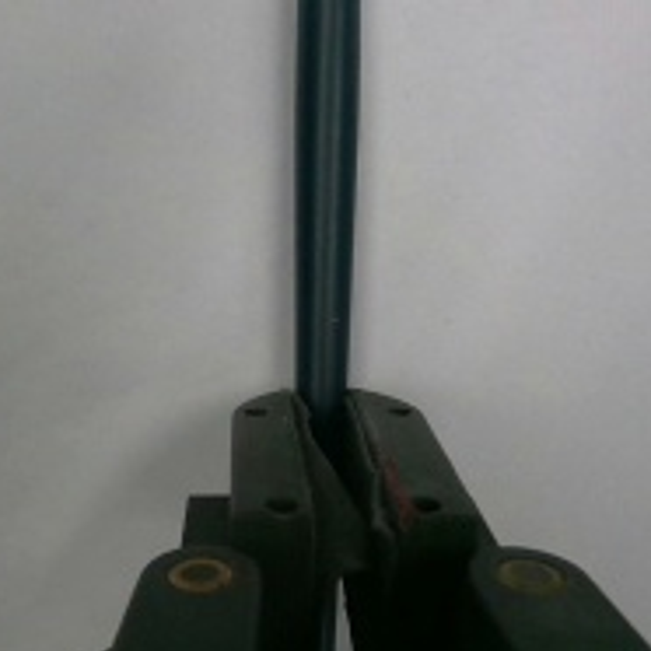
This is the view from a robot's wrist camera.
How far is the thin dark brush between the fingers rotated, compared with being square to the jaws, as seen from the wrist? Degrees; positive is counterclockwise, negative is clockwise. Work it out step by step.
Ends: upper 329,0; lower 320,425
Axis, lower to upper (right, down, forward): x=0.02, y=-1.00, z=-0.08
Fingers: x=-0.10, y=-0.18, z=0.98
Result: 0
